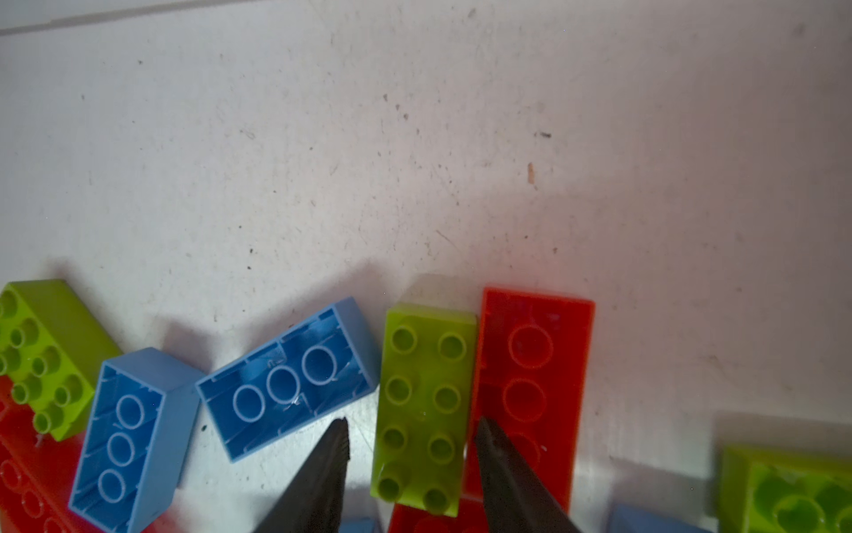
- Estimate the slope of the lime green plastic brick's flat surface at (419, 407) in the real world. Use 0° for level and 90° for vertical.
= 0°
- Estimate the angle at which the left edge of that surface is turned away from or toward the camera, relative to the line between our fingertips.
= 10° away
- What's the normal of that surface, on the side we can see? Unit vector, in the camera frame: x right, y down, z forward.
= x=-0.11, y=0.04, z=-0.99
